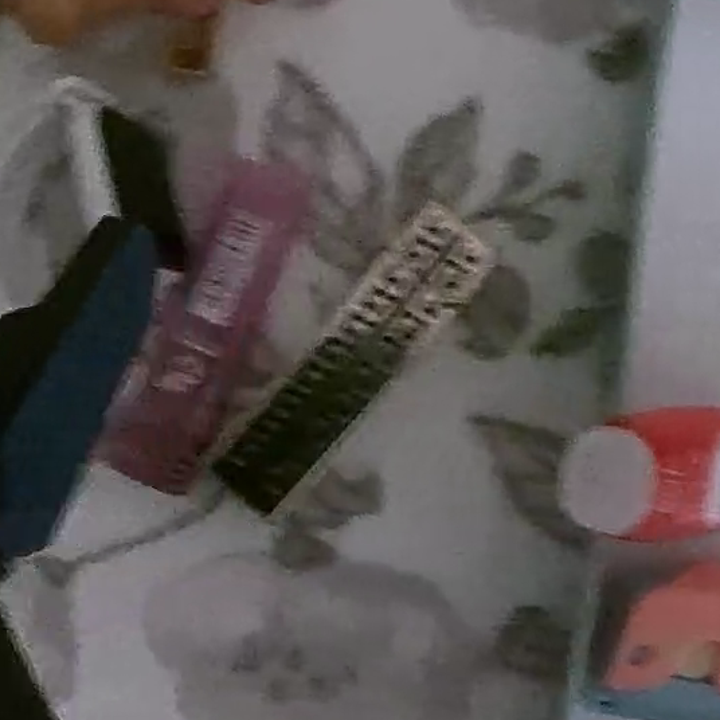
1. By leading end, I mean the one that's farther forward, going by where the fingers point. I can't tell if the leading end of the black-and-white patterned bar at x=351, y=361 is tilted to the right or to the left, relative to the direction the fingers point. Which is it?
right
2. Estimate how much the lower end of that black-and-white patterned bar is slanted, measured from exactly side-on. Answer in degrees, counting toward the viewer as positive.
0
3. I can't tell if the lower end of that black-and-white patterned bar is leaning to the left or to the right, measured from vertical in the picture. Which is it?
left
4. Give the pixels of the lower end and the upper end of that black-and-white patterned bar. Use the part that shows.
x=236, y=497 and x=464, y=220
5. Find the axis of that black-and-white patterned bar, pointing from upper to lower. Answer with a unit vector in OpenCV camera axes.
[-0.62, 0.78, -0.01]
